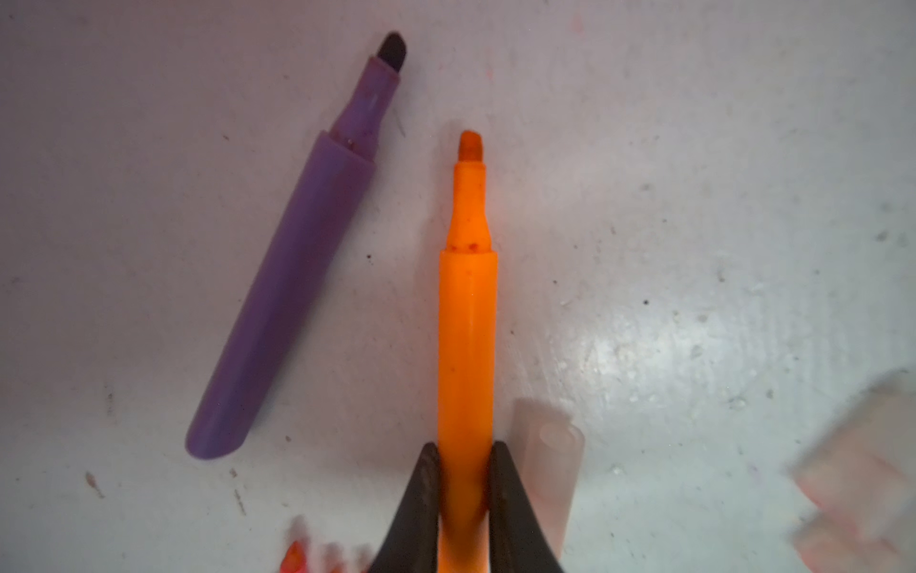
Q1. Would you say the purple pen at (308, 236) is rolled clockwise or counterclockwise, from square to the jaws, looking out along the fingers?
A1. CW

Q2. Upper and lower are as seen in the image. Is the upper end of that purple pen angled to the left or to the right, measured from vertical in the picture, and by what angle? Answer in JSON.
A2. {"direction": "right", "degrees": 25}

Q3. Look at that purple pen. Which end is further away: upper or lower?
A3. lower

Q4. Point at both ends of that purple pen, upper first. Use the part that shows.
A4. (402, 37) and (203, 459)

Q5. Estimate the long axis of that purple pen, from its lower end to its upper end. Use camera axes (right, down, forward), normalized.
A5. (0.52, -0.83, -0.21)

